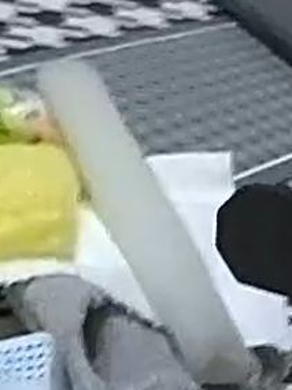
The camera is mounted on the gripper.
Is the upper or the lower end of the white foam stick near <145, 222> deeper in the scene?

upper

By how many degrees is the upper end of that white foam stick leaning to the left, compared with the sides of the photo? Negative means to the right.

29

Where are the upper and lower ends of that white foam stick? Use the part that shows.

<50, 63> and <231, 385>

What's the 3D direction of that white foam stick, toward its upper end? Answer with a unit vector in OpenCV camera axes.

x=-0.42, y=-0.71, z=0.57

